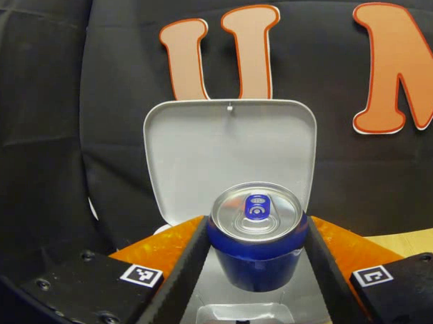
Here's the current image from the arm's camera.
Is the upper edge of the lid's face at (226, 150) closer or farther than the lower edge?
closer
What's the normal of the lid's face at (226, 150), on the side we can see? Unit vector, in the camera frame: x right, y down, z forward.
(-0.02, 0.43, -0.90)
